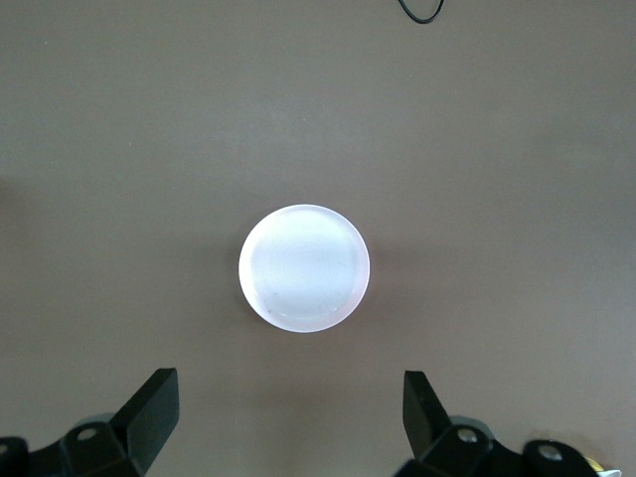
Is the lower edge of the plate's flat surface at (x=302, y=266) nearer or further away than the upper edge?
Further away.
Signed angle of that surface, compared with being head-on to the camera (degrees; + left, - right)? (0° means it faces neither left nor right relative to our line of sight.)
0
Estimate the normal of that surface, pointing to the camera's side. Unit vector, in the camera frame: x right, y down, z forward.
[0.04, 0.13, -0.99]
